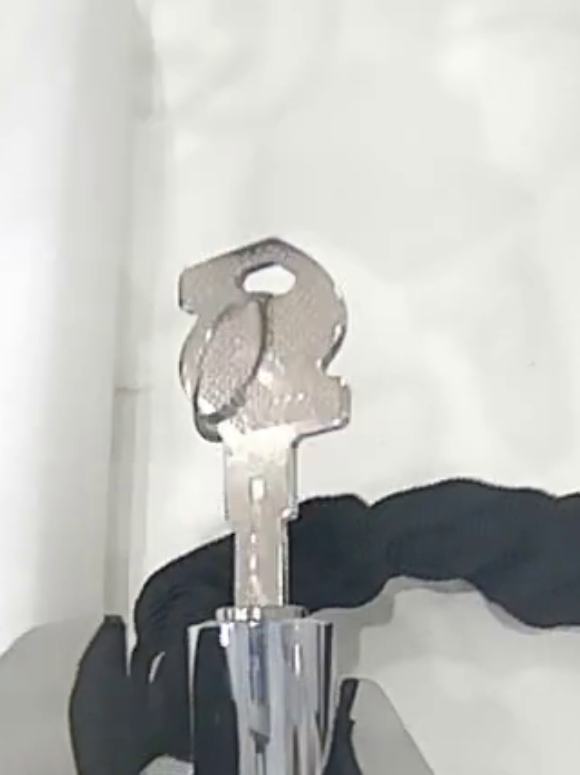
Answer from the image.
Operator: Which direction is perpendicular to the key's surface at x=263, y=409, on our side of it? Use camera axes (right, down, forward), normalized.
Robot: x=0.00, y=-0.42, z=-0.91
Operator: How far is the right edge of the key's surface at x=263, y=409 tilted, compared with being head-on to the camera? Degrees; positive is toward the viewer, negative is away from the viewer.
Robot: 1
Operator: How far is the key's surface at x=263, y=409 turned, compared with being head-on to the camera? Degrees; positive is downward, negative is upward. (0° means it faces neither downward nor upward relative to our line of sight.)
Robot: -23
